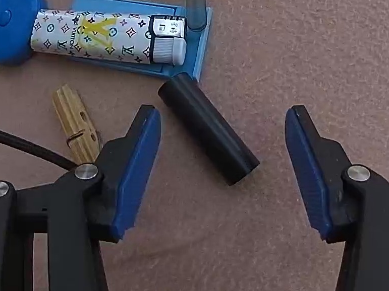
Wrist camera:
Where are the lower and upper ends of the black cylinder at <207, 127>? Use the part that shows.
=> <246, 175> and <170, 77>
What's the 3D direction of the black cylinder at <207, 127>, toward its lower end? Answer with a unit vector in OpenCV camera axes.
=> x=0.59, y=0.80, z=-0.08
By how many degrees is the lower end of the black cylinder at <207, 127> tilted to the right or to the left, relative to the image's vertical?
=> 38° right
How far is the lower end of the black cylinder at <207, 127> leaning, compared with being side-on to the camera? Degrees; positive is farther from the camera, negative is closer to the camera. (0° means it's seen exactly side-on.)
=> -6
